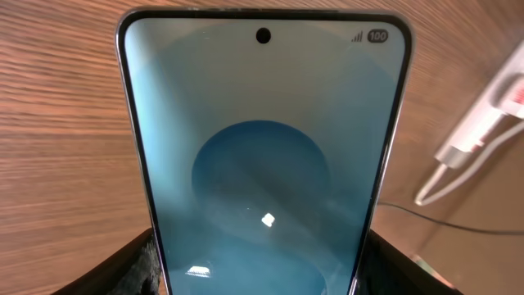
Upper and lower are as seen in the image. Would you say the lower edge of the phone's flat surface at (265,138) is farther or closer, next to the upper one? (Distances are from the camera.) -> Farther.
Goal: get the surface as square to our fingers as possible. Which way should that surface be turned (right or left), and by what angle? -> Turn it left by 1°.
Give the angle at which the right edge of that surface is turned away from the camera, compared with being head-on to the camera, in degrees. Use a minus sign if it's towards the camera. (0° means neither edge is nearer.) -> 1
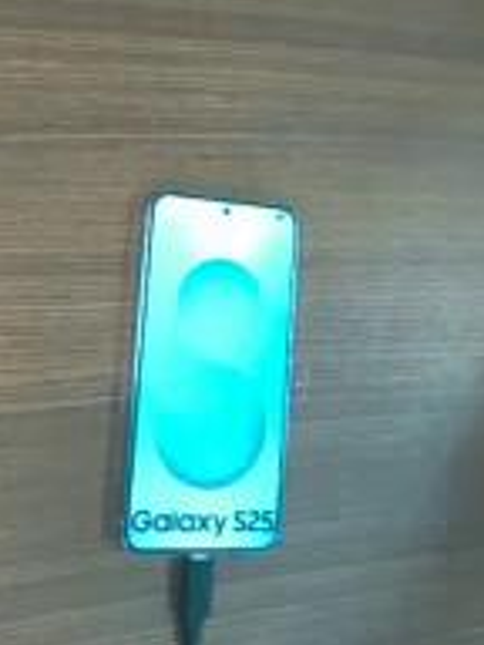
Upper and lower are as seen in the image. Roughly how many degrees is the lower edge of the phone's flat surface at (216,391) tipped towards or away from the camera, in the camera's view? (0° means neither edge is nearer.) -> Away from the camera by 4°.
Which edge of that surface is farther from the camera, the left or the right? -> The right edge.
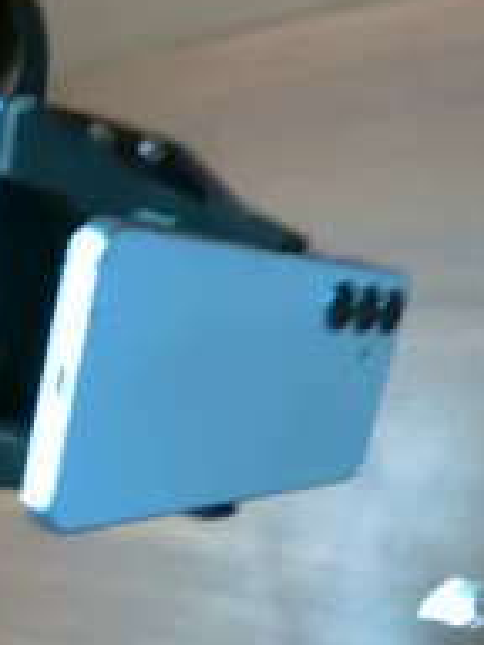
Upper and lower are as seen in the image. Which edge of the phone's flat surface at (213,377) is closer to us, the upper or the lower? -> The upper edge.
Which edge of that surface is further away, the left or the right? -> The right edge.
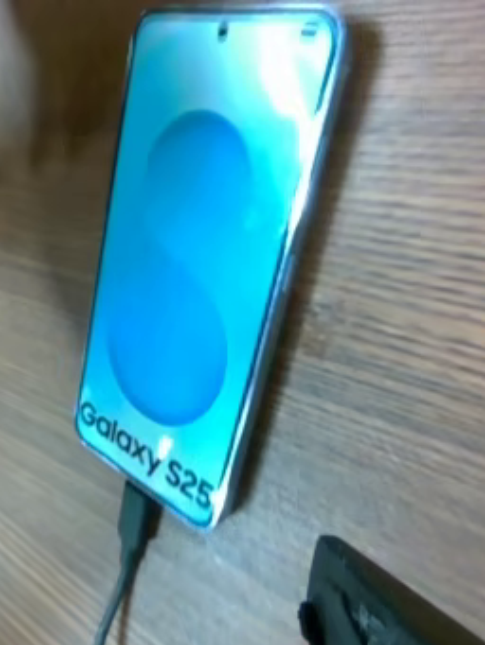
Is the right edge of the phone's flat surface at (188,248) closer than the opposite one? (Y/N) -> Y
